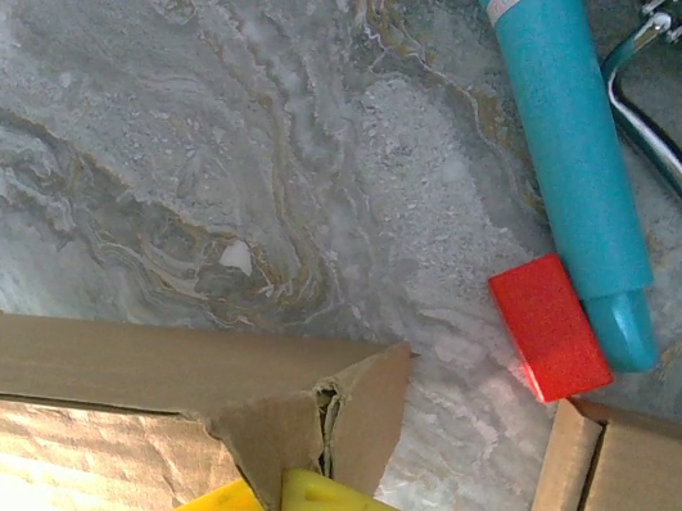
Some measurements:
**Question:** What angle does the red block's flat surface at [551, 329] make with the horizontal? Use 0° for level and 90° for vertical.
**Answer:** 1°

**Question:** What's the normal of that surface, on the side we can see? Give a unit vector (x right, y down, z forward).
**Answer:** (-0.23, -0.09, -0.97)

